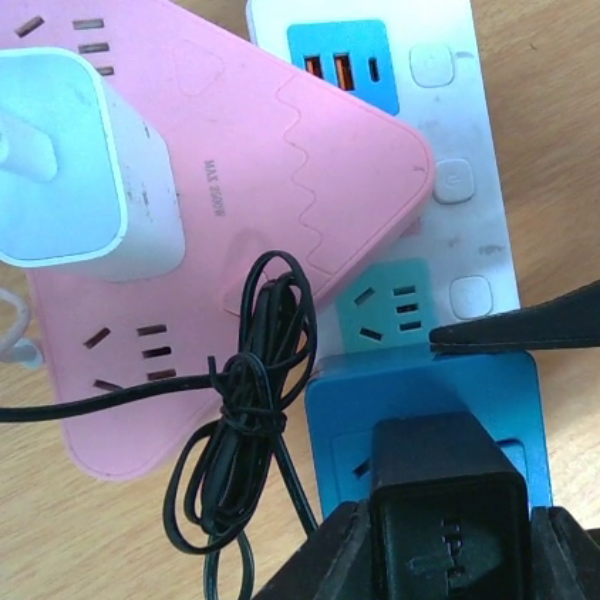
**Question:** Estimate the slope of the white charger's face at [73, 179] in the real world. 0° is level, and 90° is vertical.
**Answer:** 3 deg

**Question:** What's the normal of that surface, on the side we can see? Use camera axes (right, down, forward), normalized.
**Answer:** x=-0.01, y=-0.02, z=-1.00

